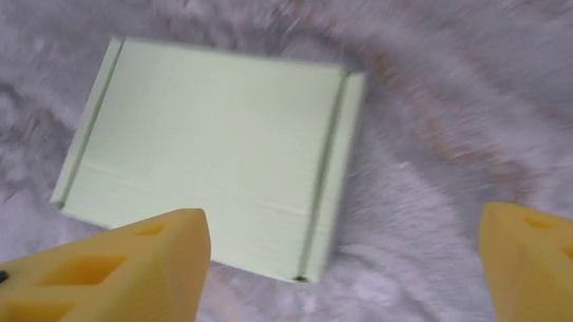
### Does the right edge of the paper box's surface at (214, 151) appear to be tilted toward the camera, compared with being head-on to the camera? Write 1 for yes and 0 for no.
1

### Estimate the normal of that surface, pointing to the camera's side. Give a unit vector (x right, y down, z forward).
x=-0.35, y=-0.09, z=-0.93

